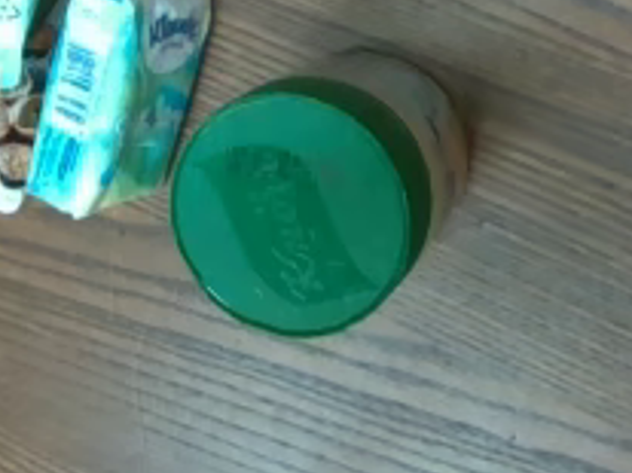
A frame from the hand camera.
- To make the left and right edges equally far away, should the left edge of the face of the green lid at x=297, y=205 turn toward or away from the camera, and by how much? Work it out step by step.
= Normal (right, down, forward): (-0.28, 0.24, -0.93)
Result: turn it toward the camera by 18°
